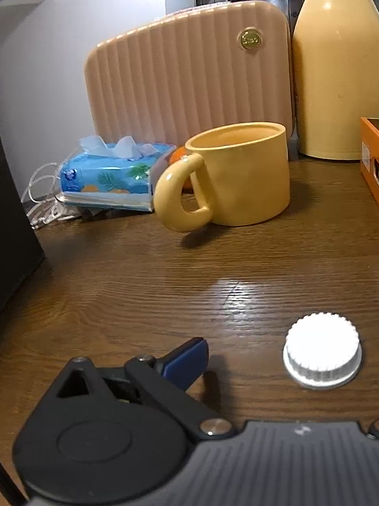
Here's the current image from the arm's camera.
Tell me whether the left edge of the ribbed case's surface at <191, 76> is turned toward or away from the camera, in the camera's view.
away
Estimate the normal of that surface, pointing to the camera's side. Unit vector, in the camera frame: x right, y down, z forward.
x=-0.25, y=0.59, z=-0.77
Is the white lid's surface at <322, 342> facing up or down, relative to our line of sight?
up
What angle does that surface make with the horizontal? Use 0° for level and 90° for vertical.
0 deg
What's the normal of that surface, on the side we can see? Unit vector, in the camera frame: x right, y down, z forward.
x=-0.27, y=-0.80, z=-0.54
